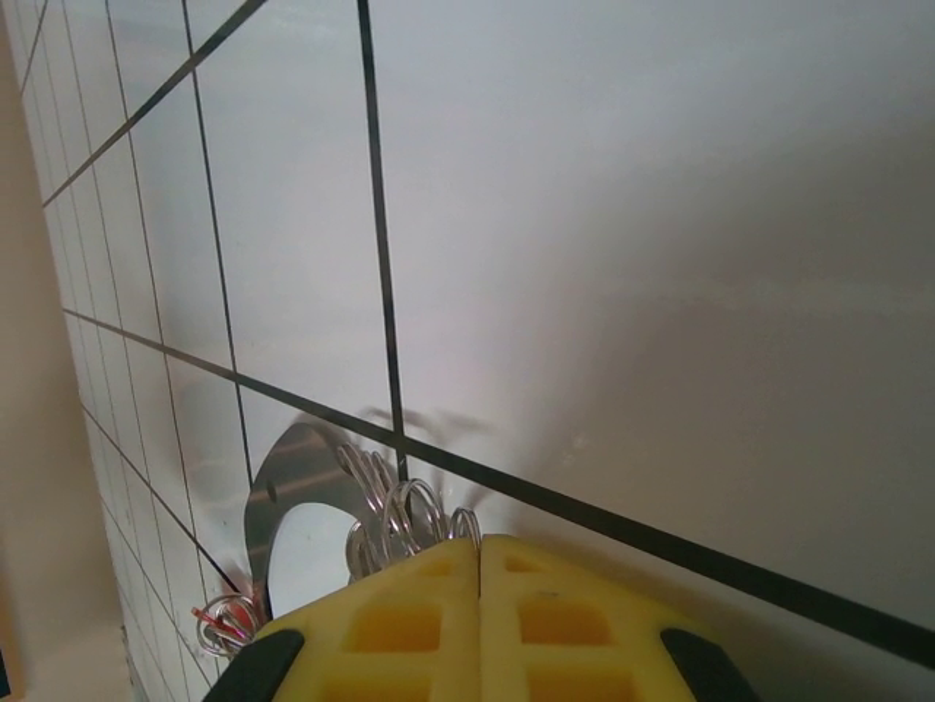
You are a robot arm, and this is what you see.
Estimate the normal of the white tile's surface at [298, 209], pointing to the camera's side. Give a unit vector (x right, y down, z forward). [-0.76, 0.17, -0.63]
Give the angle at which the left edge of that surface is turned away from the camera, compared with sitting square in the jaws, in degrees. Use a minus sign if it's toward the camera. 49
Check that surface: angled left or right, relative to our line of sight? Left
